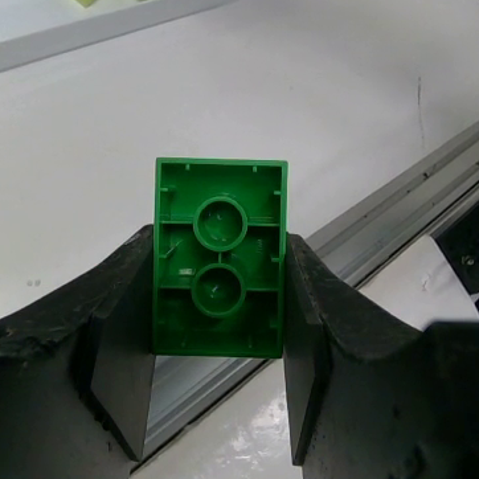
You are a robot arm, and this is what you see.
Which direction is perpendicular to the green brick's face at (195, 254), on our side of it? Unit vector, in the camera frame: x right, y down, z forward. (0.00, 0.06, -1.00)
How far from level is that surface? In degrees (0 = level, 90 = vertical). 31°
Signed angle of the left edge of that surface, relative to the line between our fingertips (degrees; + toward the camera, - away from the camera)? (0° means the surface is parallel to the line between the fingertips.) 1
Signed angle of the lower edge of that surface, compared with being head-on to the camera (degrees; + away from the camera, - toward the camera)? 5
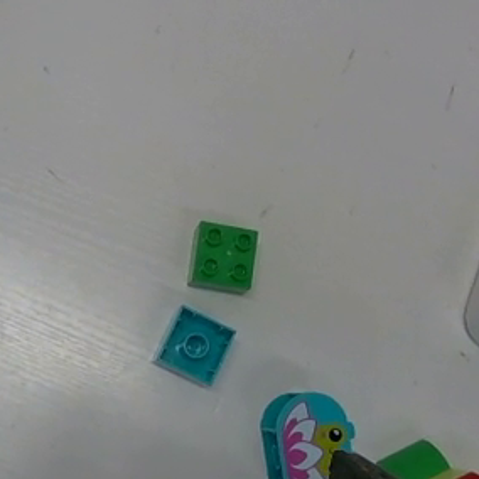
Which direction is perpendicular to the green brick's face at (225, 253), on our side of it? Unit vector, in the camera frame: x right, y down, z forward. (0.19, -0.18, -0.97)
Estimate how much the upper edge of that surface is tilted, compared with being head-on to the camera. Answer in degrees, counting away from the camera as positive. 9
